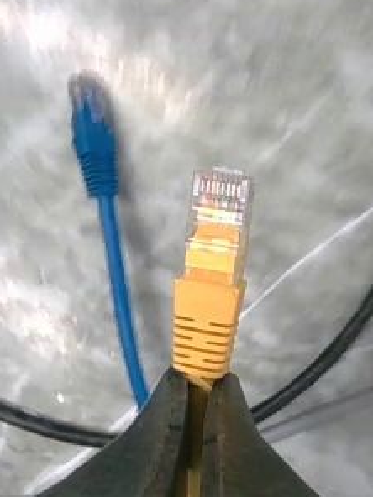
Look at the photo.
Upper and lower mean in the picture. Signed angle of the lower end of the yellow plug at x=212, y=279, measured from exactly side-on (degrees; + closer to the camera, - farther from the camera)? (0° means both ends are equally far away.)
-3

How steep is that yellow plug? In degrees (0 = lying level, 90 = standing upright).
2°

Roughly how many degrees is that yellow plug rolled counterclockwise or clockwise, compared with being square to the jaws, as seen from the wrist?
CW by 12°

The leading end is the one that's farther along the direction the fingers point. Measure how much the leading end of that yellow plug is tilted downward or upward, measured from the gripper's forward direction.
up by 45°

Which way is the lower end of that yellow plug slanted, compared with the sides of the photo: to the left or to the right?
left

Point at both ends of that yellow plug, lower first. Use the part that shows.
x=196, y=387 and x=229, y=170

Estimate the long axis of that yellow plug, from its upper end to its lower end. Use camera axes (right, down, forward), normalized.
x=-0.14, y=0.99, z=0.01

